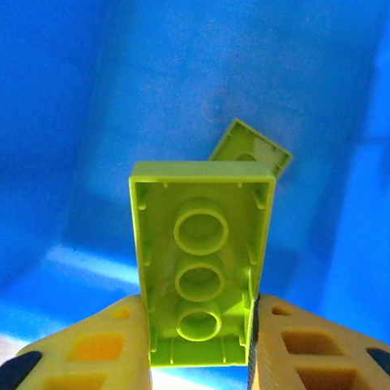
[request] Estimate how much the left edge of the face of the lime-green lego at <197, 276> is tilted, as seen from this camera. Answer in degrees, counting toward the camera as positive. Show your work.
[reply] Normal (right, down, forward): [0.04, 0.36, -0.93]
Result: 3
